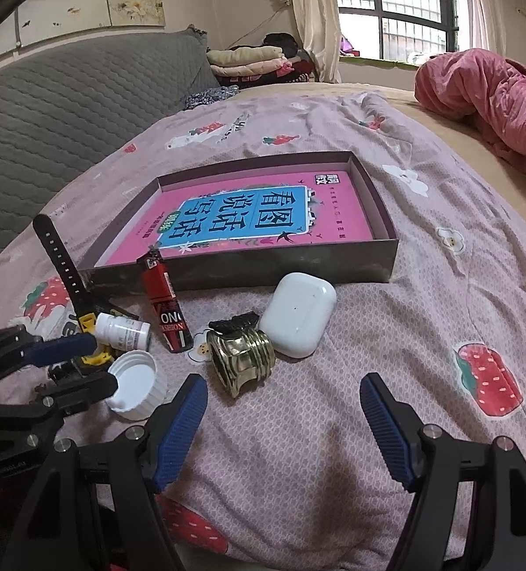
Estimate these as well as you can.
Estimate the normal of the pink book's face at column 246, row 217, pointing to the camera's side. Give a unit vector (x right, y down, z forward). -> x=-0.17, y=-0.71, z=-0.69
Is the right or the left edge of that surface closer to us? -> Right
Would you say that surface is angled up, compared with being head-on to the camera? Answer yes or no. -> Yes
